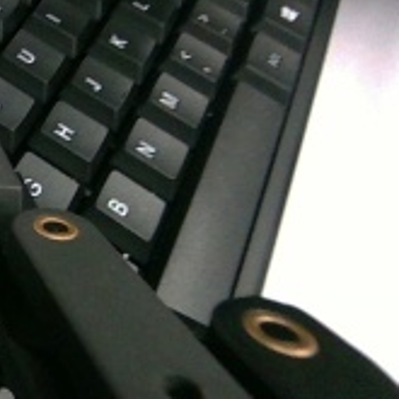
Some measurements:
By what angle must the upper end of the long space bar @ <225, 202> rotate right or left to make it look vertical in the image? turn it left by 20°
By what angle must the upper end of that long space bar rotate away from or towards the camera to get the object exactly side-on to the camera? turn it towards the camera by 39°
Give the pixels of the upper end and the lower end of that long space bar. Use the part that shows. <267, 87> and <184, 315>
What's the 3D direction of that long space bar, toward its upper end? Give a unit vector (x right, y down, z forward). (0.28, -0.74, 0.60)
